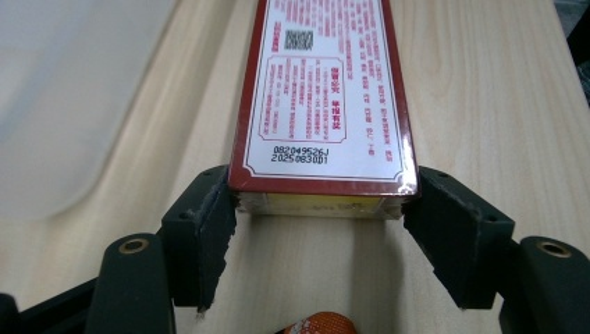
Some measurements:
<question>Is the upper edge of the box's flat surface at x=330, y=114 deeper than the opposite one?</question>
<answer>yes</answer>
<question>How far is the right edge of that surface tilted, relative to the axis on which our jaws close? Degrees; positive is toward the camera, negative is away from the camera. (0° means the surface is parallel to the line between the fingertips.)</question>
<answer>1</answer>
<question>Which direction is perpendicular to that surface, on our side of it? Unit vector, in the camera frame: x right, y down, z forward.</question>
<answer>[-0.02, -0.43, -0.90]</answer>
